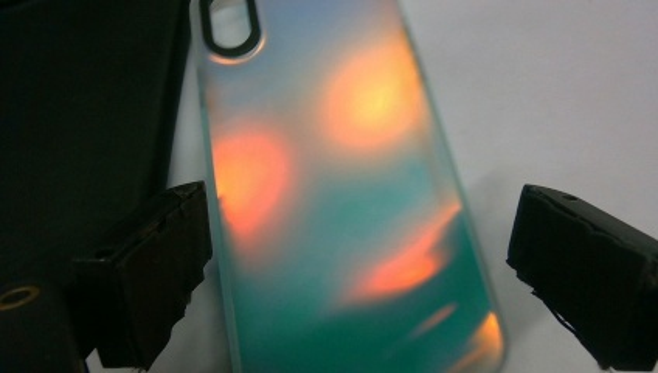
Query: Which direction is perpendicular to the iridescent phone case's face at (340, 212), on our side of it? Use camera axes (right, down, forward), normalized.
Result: [0.04, -0.29, -0.96]
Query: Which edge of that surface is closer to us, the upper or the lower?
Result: Lower
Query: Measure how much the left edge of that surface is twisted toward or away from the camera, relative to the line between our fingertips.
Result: Toward by 2°
